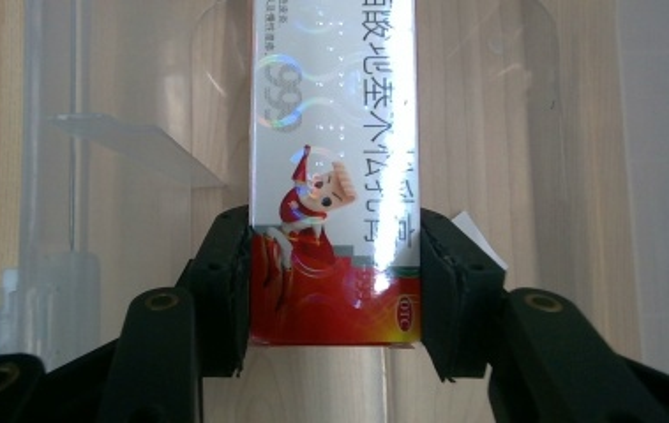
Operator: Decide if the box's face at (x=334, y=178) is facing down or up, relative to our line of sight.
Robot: up
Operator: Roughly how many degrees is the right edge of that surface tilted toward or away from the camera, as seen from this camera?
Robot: away from the camera by 4 degrees
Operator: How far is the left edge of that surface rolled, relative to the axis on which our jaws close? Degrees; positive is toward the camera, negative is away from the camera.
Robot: -2
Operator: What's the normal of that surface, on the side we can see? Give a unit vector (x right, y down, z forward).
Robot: [0.07, -0.07, -0.99]
